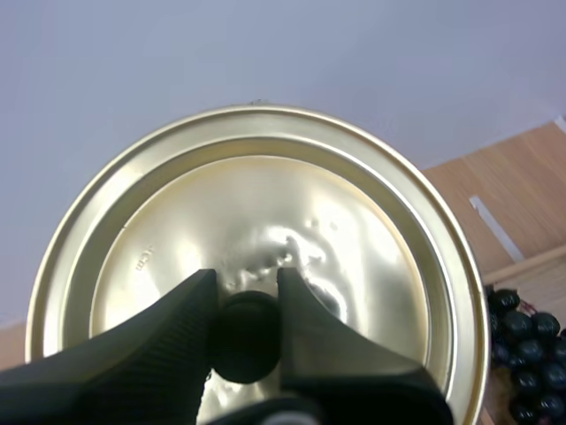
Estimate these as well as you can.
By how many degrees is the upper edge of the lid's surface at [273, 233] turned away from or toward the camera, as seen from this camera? away from the camera by 5°
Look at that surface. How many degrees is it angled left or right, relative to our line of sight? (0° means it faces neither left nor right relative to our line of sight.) left by 5°
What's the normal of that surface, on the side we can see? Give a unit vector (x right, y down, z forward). (-0.06, -0.15, -0.99)
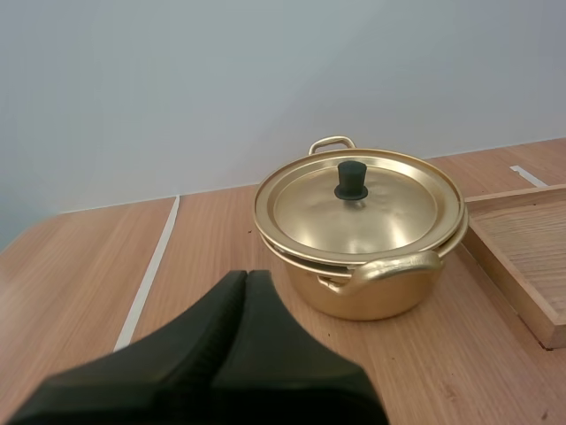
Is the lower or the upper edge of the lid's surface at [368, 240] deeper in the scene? the upper edge
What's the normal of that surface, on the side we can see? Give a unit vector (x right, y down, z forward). (-0.12, -0.83, -0.55)
